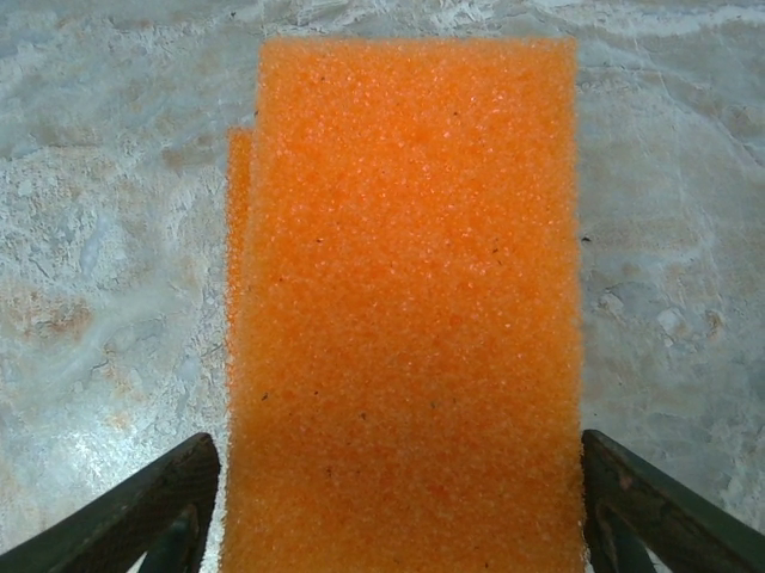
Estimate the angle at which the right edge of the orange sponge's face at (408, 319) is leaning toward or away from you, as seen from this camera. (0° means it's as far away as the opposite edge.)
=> 0 degrees
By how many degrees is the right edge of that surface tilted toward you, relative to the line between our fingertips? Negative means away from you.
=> 1
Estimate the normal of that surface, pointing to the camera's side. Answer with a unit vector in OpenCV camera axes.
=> (-0.05, -0.17, -0.98)
